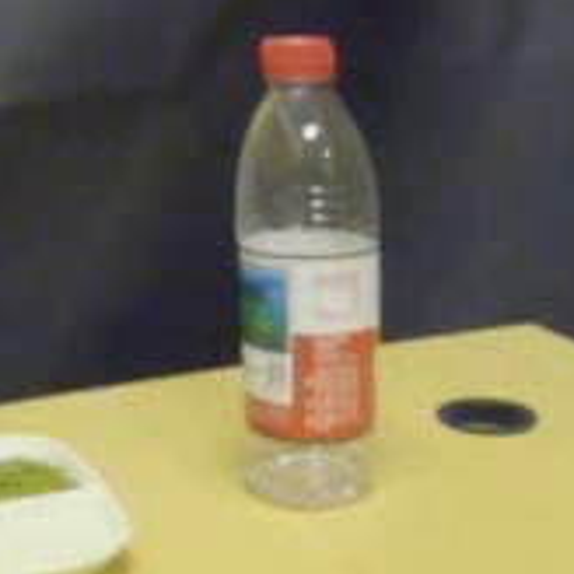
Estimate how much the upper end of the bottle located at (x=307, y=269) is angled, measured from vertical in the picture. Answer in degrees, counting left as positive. 1
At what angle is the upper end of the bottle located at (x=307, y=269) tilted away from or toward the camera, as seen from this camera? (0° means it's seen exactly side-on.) toward by 4 degrees
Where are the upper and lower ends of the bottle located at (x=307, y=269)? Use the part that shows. (x=297, y=36) and (x=302, y=504)
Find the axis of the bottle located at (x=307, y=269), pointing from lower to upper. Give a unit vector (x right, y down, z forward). [0.01, -1.00, -0.09]
